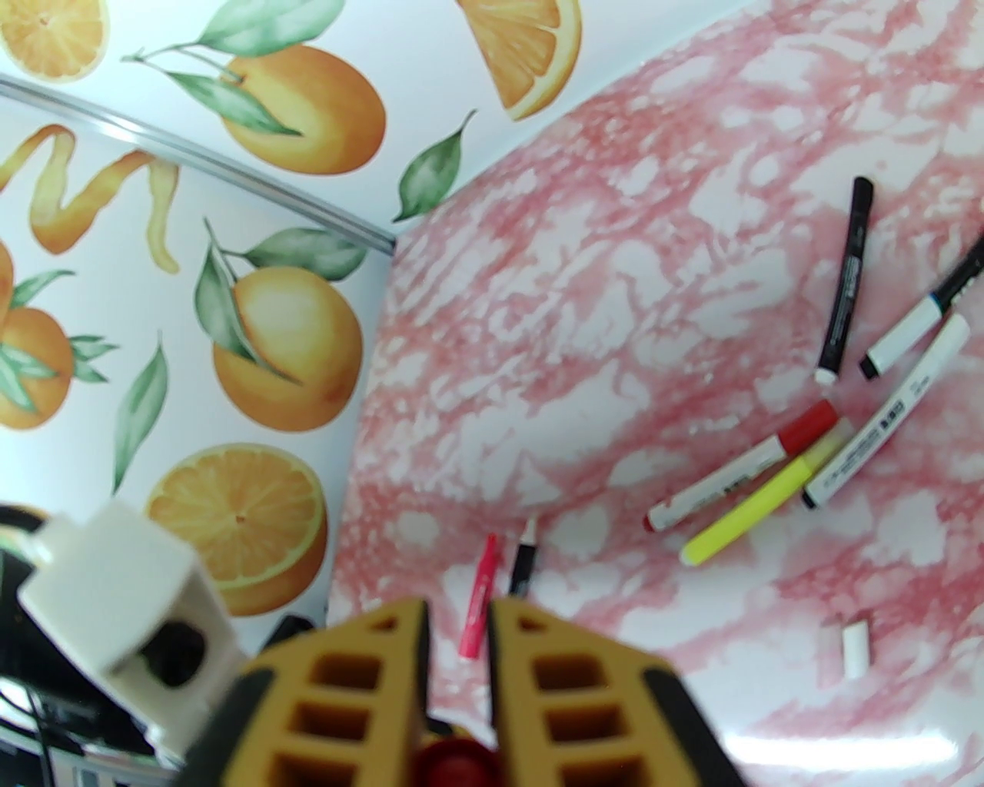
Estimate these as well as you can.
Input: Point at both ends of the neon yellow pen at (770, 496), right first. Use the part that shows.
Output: (851, 425) and (681, 562)
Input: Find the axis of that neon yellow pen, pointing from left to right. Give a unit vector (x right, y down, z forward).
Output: x=0.61, y=-0.64, z=-0.46
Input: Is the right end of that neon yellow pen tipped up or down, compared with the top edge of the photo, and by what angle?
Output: 39° up
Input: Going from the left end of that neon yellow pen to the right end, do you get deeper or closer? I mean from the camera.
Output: closer
